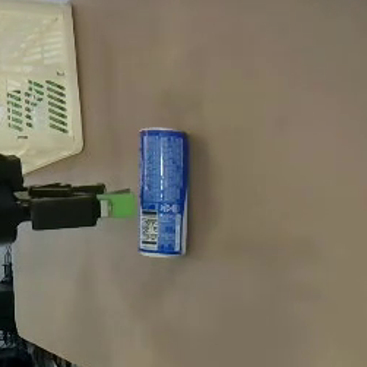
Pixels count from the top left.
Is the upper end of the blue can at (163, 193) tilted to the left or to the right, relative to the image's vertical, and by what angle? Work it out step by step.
Ends: upper (166, 129); lower (158, 256)
Result: Right by 3 deg.
